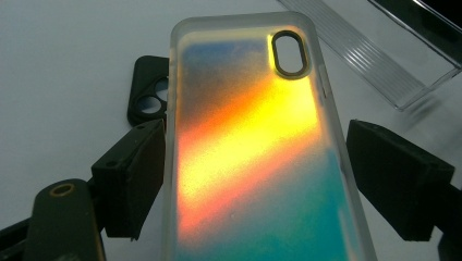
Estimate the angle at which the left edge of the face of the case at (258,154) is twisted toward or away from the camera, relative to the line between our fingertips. 1° away
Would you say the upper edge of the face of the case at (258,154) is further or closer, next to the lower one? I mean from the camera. Further
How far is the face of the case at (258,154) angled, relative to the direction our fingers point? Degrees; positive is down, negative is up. -42
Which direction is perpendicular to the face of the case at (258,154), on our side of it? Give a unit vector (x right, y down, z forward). [-0.02, -0.42, -0.91]
